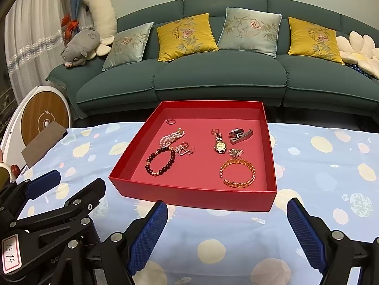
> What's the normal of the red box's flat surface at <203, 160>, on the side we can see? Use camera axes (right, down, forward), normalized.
(-0.16, -0.77, -0.62)
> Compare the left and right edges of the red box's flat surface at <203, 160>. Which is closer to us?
The right edge.
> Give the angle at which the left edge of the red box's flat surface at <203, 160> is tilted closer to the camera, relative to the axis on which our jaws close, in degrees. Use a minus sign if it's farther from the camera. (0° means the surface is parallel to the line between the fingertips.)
-1
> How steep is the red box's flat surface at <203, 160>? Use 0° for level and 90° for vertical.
0°.
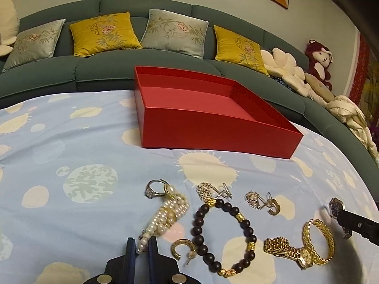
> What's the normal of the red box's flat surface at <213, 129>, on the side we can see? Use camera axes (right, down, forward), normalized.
(0.26, 0.55, -0.80)
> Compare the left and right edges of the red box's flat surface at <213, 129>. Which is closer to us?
The left edge.
